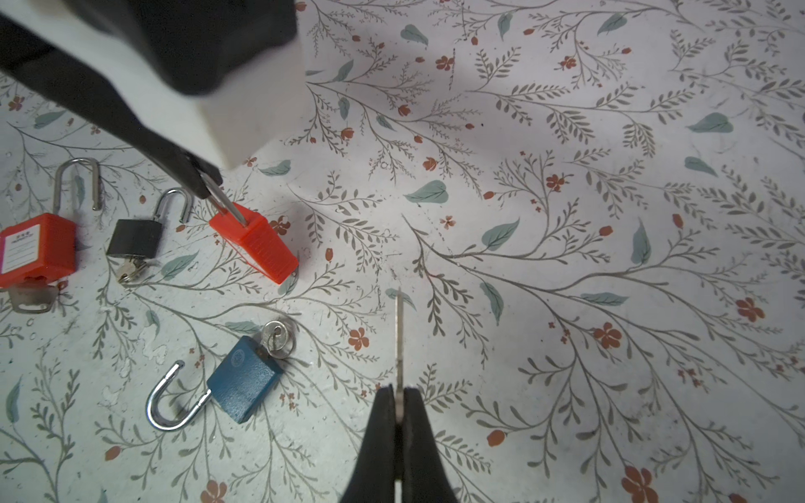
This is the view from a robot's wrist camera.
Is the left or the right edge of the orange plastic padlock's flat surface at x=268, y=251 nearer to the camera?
Left.
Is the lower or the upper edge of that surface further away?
Lower.
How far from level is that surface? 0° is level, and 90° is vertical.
72°.
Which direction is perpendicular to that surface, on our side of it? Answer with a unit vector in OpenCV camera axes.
[0.80, 0.35, -0.49]
